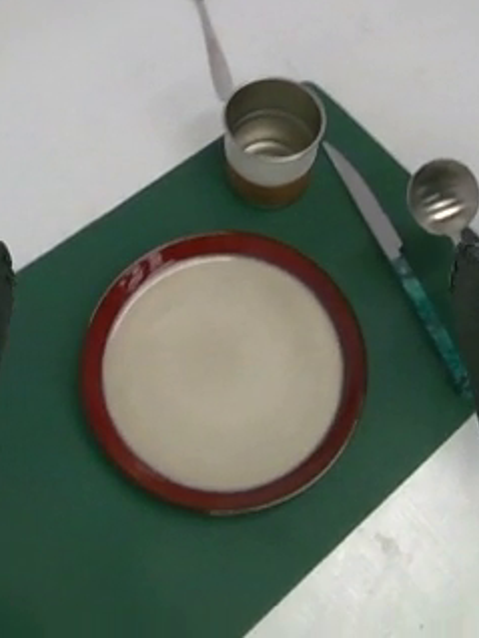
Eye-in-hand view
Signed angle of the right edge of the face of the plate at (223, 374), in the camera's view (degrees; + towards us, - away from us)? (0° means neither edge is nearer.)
0

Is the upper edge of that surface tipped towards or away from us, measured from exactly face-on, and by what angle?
17° away from us

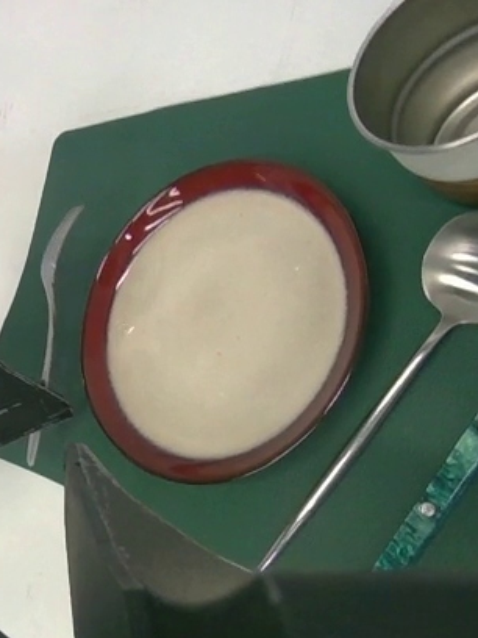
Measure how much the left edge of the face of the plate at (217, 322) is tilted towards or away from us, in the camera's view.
34° away from us

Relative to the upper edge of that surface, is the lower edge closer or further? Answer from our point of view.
closer

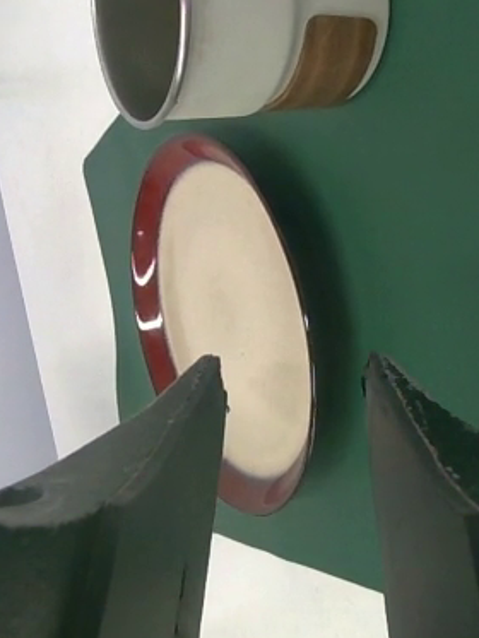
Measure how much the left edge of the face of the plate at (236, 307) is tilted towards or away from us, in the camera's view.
61° away from us

